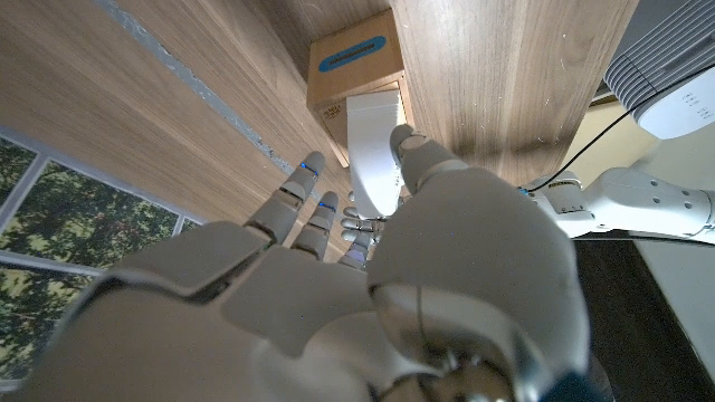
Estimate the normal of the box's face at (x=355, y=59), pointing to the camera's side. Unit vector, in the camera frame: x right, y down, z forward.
x=-0.34, y=-0.48, z=-0.81
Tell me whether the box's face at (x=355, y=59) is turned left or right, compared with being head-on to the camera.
Left.
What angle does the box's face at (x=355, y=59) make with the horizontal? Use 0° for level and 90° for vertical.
89 degrees.
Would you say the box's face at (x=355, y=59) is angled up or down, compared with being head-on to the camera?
Up.
